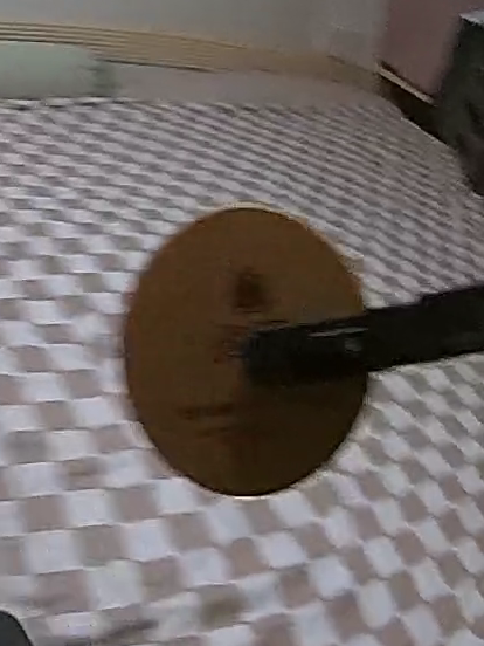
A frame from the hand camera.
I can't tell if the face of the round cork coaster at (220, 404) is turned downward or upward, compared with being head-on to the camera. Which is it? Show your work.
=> Normal (right, down, forward): x=-0.06, y=-0.31, z=-0.95
Result: Up
